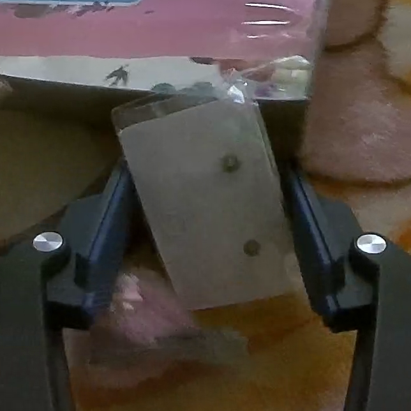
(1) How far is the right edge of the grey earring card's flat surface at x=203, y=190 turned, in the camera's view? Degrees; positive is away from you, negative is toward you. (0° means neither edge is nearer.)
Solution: -3
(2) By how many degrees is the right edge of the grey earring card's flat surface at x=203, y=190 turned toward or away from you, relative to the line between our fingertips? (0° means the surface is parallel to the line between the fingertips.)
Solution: 3° toward me.
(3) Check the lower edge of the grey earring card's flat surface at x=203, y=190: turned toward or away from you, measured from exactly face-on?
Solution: Away from me.
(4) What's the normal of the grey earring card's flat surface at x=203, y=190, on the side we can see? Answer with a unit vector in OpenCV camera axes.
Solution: [-0.05, 0.26, -0.96]
